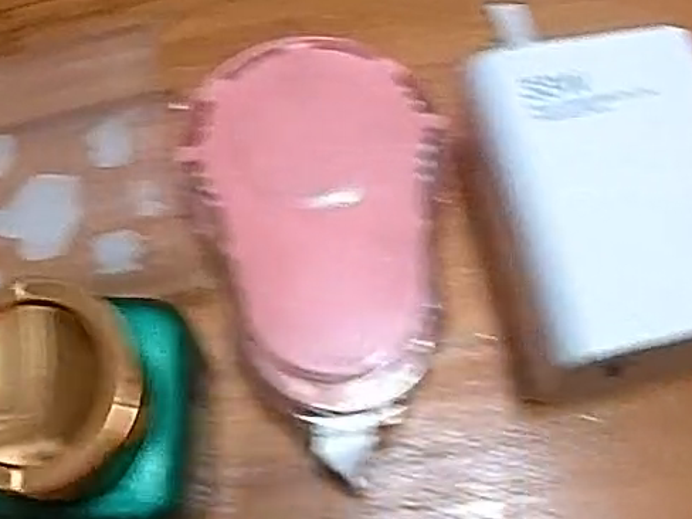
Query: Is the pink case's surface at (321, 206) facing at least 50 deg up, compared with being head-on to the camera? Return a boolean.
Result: False
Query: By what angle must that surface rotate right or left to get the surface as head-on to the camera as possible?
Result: Turn it right by 4 deg
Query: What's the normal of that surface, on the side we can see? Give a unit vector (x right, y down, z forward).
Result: [-0.03, -0.37, -0.93]
